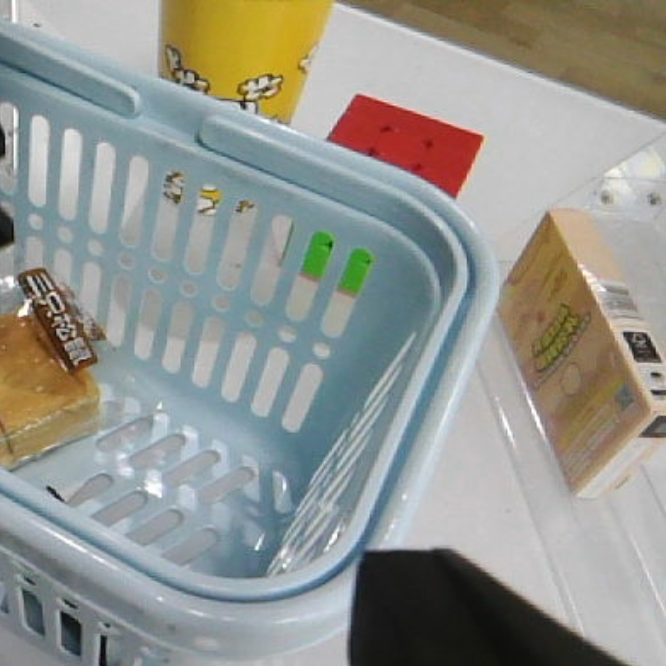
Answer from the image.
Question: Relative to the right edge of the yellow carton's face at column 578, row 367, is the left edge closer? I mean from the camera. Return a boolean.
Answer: False

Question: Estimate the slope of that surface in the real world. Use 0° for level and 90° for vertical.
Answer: 89°

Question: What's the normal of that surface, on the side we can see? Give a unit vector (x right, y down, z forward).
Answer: (-0.94, -0.05, -0.33)

